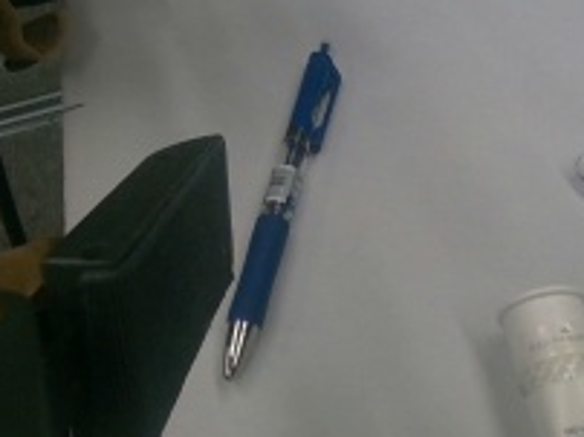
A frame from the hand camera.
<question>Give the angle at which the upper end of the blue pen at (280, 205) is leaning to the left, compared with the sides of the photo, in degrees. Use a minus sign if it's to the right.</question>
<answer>-18</answer>
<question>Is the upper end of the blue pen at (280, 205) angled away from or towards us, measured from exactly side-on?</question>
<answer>Away.</answer>
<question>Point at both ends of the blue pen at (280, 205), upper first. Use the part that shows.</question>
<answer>(332, 47) and (224, 377)</answer>
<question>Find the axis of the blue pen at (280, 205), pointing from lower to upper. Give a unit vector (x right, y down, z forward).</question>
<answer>(0.24, -0.80, 0.55)</answer>
